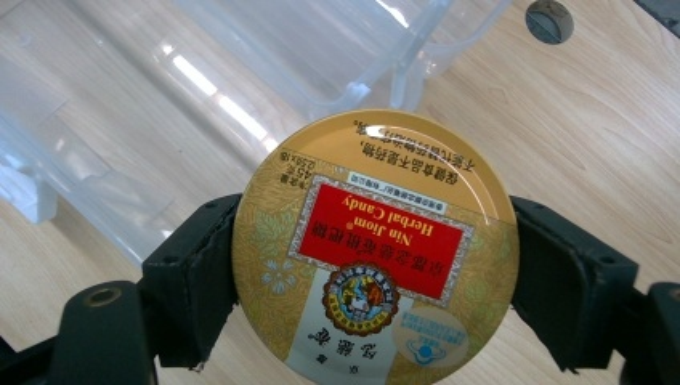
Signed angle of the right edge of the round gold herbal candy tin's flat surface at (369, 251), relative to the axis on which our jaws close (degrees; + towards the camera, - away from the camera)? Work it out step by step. Normal (right, down, forward): (-0.01, 0.03, -1.00)
Line between the fingertips: (1.00, 0.01, 0.01)
Result: 1
